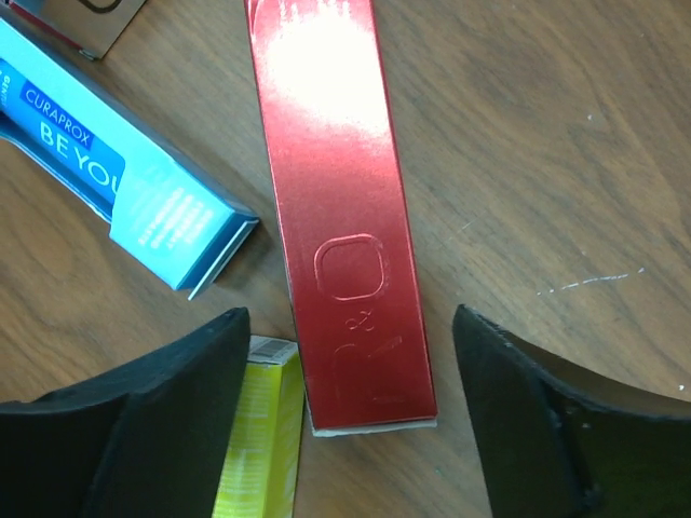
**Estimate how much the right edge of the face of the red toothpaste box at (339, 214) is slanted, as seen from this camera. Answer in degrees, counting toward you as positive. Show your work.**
Normal (right, down, forward): [-0.08, 0.03, -1.00]
Result: 5

